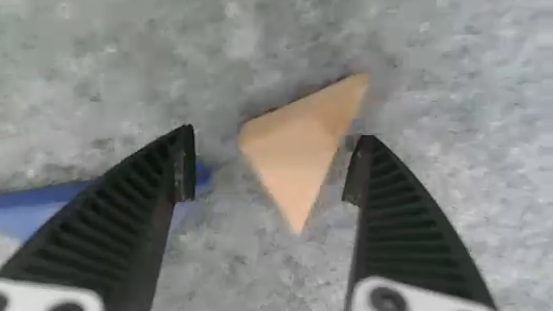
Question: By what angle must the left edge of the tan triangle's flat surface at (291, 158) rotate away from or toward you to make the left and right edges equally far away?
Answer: Turn it away from me by 6 deg

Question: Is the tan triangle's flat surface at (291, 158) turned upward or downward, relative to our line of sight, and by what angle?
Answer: Down by 30 deg

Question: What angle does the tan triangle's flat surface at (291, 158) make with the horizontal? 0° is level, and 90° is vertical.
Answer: 3 deg

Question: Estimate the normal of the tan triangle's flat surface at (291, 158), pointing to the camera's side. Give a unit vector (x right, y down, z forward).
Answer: x=0.07, y=0.49, z=-0.87

